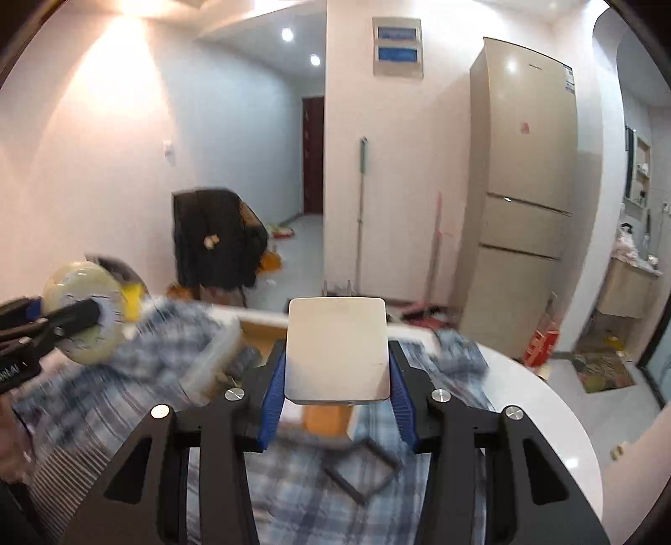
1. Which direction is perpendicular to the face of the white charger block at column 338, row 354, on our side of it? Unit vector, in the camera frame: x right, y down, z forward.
x=-0.02, y=-0.51, z=-0.86
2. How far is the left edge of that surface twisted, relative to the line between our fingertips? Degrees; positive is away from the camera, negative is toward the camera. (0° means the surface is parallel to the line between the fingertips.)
1
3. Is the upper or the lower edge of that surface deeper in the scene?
The upper edge.
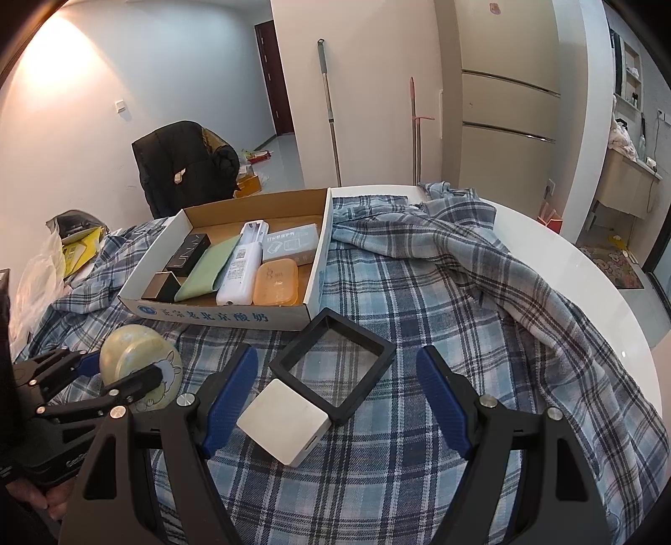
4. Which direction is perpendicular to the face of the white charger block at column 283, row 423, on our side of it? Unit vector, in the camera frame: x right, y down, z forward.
x=-0.11, y=-0.73, z=-0.68
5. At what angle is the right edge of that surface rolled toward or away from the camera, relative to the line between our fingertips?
7 degrees toward the camera.
